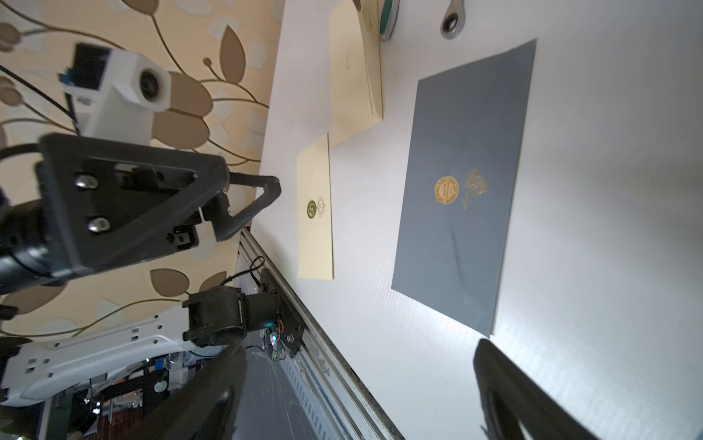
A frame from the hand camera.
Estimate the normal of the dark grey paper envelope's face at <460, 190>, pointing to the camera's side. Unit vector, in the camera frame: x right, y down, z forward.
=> [-0.78, -0.05, -0.63]
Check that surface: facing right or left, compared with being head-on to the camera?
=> Left.
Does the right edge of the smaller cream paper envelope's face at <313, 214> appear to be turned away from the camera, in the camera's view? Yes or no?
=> No.
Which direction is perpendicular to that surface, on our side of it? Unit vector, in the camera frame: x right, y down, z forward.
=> [-0.78, -0.05, -0.63]
